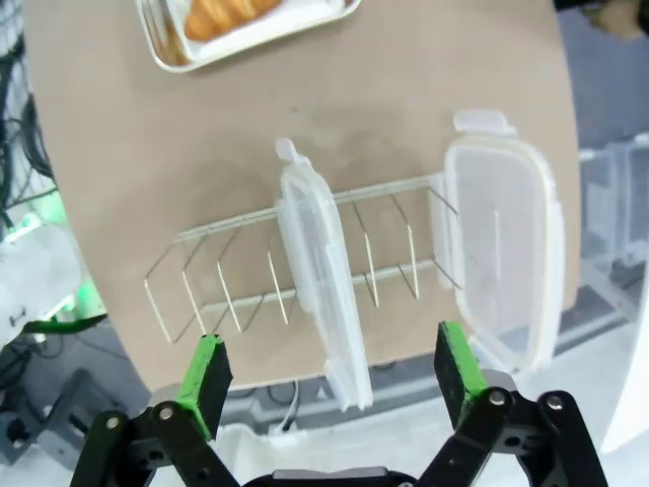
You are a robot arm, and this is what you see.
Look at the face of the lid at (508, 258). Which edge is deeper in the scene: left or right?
left
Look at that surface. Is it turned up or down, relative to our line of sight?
down
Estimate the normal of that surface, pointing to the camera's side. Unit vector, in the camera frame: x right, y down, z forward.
x=-0.98, y=0.20, z=-0.07
